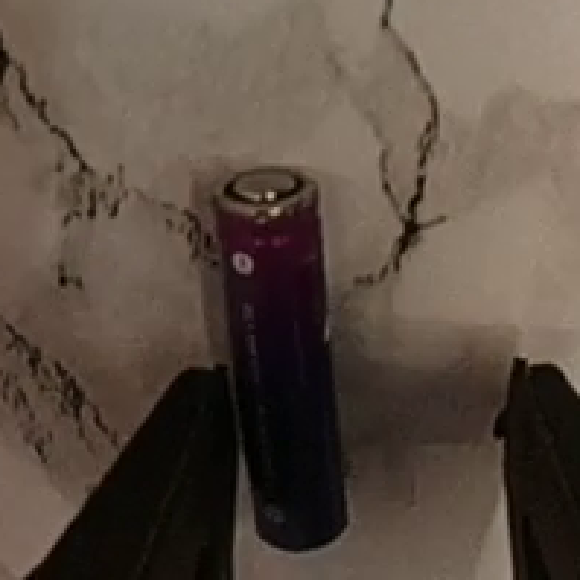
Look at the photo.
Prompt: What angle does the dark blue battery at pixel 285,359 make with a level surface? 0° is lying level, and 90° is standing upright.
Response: 1°

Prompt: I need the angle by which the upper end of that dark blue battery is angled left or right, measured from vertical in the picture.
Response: left by 5°

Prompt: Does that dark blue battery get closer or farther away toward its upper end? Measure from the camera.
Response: closer

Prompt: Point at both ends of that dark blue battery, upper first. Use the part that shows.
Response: 271,168 and 302,550

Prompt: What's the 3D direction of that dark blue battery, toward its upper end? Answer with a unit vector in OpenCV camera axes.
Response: [-0.06, -0.88, -0.47]

